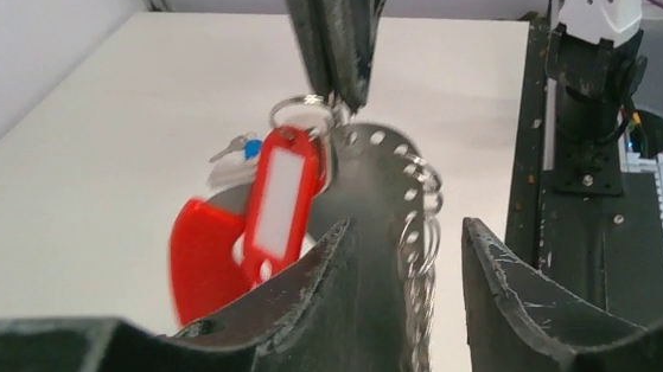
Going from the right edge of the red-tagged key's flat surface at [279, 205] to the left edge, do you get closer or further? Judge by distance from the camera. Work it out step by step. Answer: Normal (right, down, forward): x=-0.51, y=0.08, z=-0.86
Result: further
